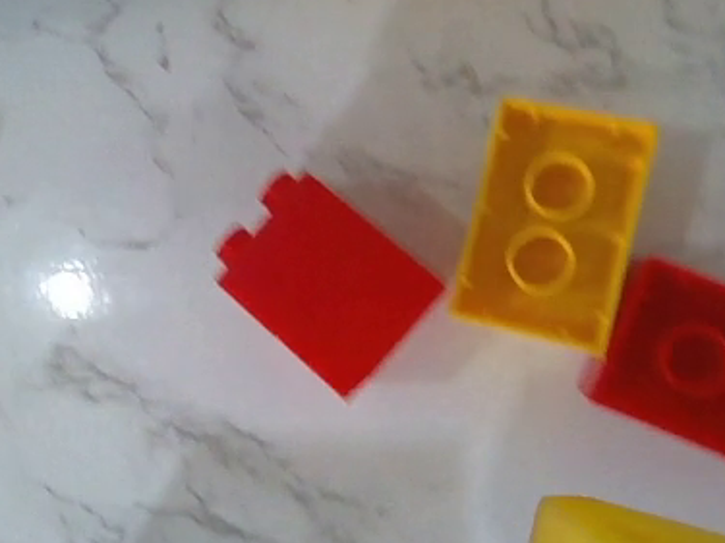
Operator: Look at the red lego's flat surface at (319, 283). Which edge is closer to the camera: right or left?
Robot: Right.
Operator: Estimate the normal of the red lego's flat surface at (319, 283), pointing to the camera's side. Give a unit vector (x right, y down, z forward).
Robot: [-0.14, -0.02, -0.99]
